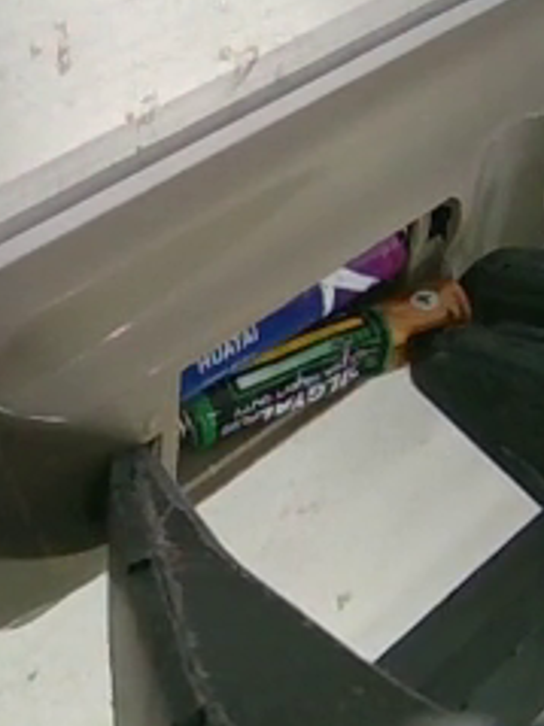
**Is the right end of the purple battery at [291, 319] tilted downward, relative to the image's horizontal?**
no

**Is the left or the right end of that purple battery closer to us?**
left

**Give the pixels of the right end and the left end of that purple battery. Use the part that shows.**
[410, 247] and [174, 389]

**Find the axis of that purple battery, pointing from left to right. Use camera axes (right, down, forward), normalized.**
(0.65, -0.41, 0.63)

